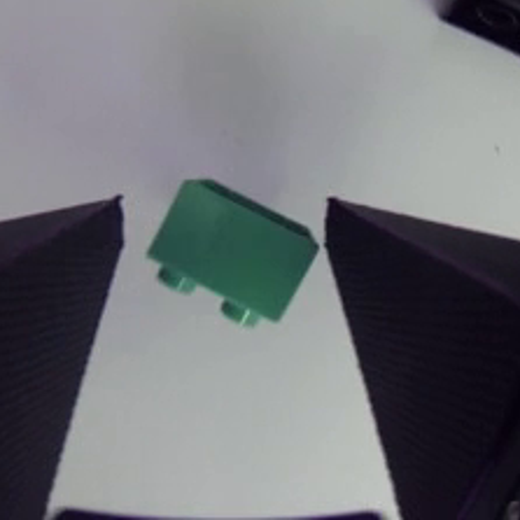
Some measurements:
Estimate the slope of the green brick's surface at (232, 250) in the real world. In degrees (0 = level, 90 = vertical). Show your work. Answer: Normal (right, down, forward): x=0.01, y=0.25, z=-0.97
Up: x=-0.09, y=0.11, z=-0.99
Result: 10 degrees
